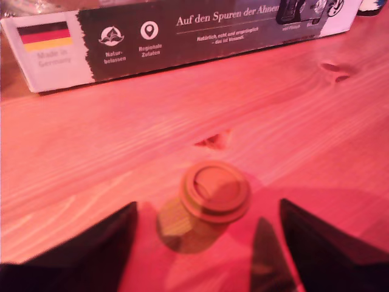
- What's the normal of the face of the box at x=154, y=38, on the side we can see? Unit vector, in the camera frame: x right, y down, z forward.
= [0.44, 0.70, -0.56]
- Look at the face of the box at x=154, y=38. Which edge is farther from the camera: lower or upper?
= The lower edge
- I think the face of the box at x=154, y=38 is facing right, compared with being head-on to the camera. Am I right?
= Yep
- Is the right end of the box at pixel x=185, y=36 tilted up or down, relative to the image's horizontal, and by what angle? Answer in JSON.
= {"direction": "up", "degrees": 8}
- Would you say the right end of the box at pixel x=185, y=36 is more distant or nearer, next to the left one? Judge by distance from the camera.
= More distant
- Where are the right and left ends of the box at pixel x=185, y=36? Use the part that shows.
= x=359, y=13 and x=12, y=59
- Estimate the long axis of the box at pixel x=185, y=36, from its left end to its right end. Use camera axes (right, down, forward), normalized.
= [0.89, -0.27, 0.37]
